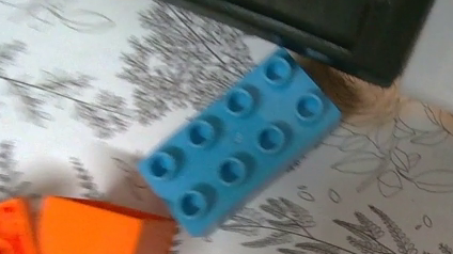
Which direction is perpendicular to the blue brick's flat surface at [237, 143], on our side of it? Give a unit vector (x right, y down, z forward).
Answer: (-0.21, -0.23, -0.95)
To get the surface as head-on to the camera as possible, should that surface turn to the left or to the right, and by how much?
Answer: turn it 11 deg right
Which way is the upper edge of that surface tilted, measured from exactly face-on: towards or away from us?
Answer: away
